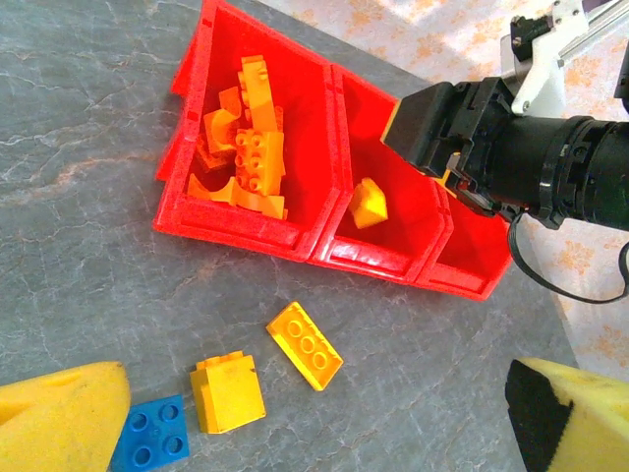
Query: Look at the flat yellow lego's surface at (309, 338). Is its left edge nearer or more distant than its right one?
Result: nearer
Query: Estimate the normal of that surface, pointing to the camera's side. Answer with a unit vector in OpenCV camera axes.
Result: [0.56, -0.39, -0.73]
